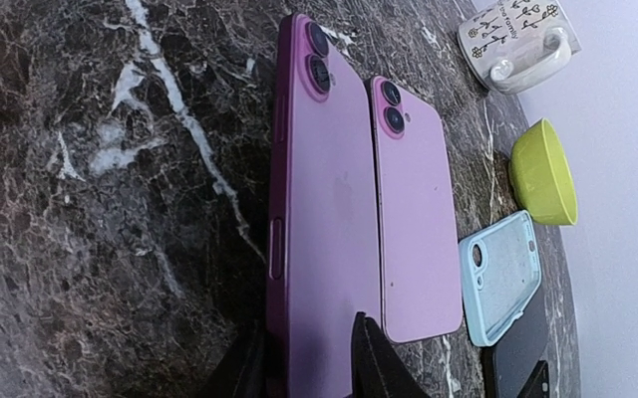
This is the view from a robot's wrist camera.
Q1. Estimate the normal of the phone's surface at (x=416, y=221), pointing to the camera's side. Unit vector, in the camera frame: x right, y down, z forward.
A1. [0.65, -0.20, -0.74]

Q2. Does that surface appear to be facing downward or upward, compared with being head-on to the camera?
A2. Upward

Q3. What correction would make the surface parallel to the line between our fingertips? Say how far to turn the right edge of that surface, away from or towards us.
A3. Turn it towards us by 39 degrees

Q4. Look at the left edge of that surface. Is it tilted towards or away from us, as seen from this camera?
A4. Towards us

